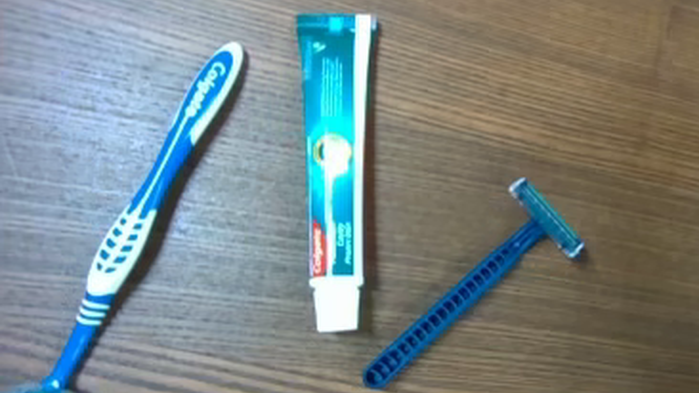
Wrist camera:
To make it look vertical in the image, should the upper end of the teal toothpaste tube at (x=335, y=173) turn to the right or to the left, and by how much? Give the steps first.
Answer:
Ends: upper (x=333, y=10); lower (x=338, y=331)
Result: Turn it 1 deg to the right
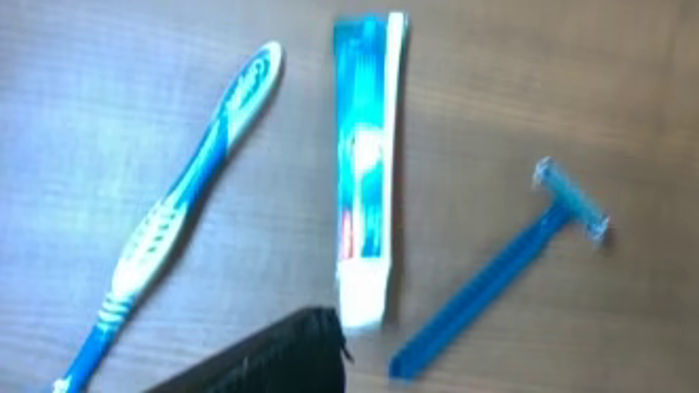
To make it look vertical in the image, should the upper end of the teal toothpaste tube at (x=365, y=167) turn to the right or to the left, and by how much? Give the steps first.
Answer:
Ends: upper (x=373, y=10); lower (x=357, y=330)
Result: Turn it 3 deg to the left
